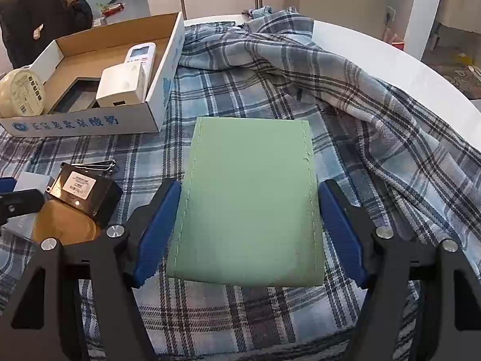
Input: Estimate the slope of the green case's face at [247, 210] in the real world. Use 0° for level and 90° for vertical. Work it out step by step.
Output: Normal (right, down, forward): (-0.02, -0.48, -0.88)
Up: (-0.05, -0.51, -0.86)
Result: 3°
